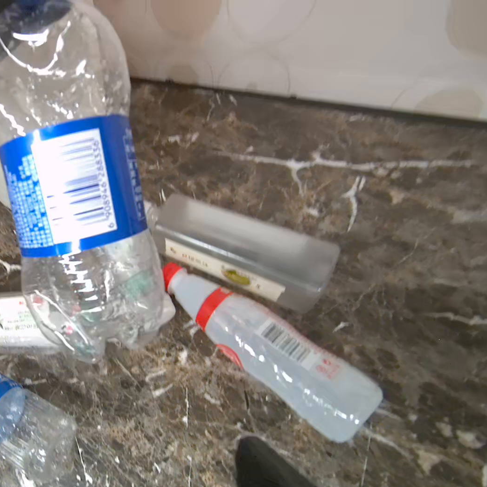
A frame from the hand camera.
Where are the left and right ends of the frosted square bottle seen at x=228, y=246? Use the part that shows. x=147, y=211 and x=325, y=287
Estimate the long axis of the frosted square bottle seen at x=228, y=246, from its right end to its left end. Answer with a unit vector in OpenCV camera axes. x=-0.91, y=-0.41, z=0.11
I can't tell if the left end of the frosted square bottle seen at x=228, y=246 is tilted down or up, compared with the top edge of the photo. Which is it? up
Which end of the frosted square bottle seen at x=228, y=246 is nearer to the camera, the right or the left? the right end
